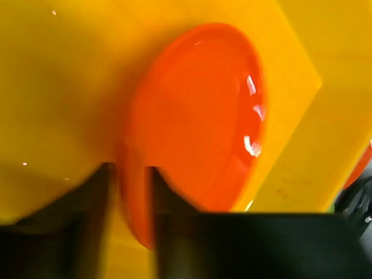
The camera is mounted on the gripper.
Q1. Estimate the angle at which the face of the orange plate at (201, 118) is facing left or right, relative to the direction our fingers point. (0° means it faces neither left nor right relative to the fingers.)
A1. 32° right

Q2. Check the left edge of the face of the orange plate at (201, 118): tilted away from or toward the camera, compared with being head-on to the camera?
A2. Toward

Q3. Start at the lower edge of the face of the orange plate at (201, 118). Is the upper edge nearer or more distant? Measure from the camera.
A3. Nearer

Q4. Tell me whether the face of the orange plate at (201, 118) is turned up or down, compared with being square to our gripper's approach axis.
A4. Up

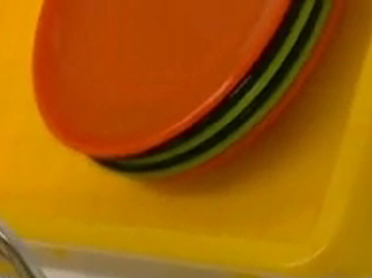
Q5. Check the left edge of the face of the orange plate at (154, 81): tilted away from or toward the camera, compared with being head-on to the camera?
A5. Away

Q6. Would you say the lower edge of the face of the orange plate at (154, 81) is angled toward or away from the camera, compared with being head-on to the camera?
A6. Toward

